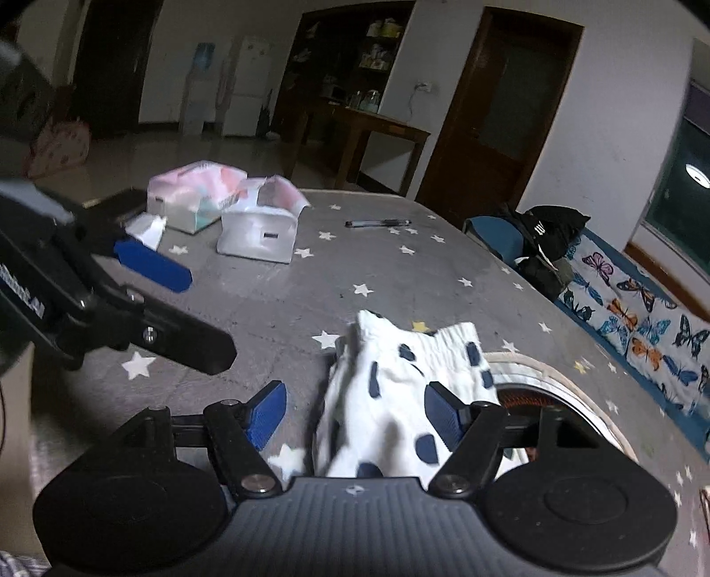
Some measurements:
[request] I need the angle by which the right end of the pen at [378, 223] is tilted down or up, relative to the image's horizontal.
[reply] up by 2 degrees
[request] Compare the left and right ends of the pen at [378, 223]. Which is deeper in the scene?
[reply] right
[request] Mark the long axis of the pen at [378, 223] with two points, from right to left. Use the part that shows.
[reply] [412, 223] and [344, 224]
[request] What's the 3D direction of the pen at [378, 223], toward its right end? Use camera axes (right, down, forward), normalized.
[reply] x=0.77, y=-0.15, z=0.62
